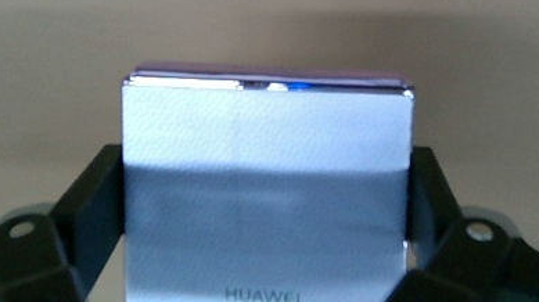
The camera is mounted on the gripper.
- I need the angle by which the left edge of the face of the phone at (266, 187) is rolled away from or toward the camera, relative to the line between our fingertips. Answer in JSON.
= {"direction": "away", "degrees": 3}
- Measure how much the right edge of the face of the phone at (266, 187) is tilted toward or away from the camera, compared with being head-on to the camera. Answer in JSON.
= {"direction": "toward", "degrees": 7}
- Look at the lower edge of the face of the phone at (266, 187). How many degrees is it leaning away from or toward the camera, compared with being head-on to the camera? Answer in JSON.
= {"direction": "away", "degrees": 25}
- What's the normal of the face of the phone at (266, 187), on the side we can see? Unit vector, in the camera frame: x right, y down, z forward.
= x=-0.10, y=0.37, z=-0.92
